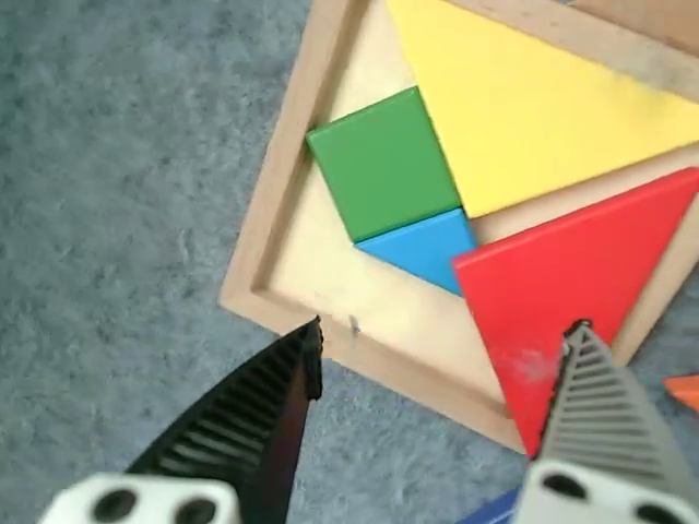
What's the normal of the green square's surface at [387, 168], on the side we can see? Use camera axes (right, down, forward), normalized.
[-0.24, 0.26, -0.93]
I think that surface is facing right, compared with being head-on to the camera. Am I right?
no
